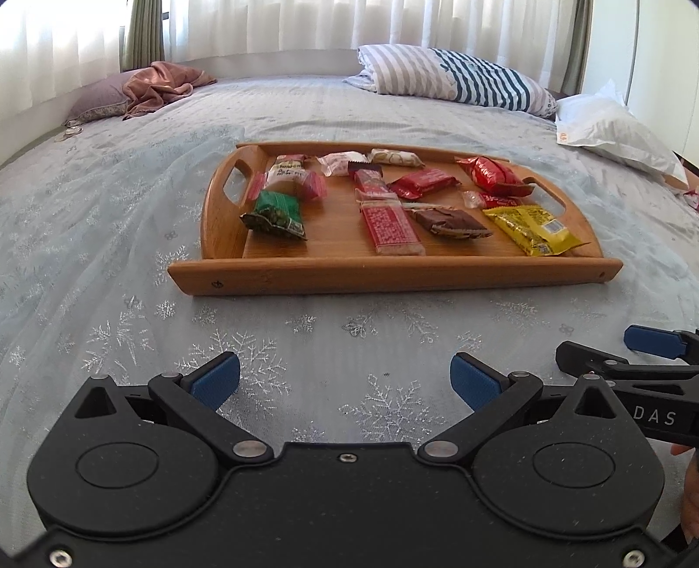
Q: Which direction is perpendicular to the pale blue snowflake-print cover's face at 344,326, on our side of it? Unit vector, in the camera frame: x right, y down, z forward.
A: x=0.07, y=-0.74, z=-0.67
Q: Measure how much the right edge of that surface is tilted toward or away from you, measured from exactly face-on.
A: 5 deg away.
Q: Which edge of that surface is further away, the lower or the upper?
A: Upper.
